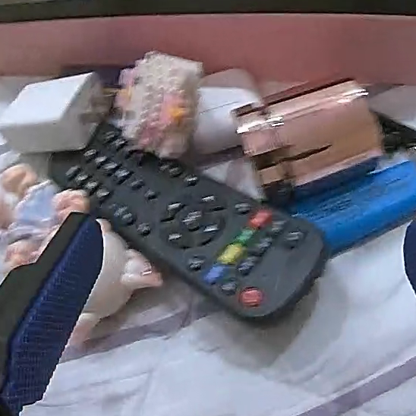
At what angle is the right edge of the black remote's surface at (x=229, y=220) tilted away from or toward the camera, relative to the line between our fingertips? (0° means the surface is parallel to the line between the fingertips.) Toward by 12°
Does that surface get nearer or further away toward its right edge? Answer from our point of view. Nearer
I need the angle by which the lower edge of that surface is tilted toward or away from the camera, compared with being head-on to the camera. Toward by 34°
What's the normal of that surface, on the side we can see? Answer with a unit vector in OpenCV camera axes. [-0.27, -0.57, -0.78]
